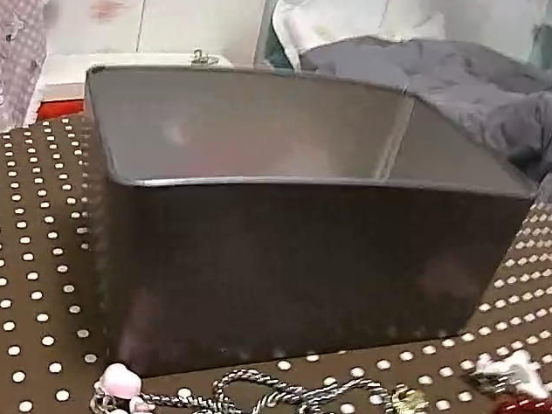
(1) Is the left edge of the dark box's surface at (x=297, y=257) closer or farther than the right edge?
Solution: closer
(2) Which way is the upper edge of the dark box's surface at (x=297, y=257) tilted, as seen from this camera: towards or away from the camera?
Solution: towards
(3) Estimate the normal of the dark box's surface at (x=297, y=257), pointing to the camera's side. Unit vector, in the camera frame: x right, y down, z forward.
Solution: x=0.35, y=0.53, z=-0.77
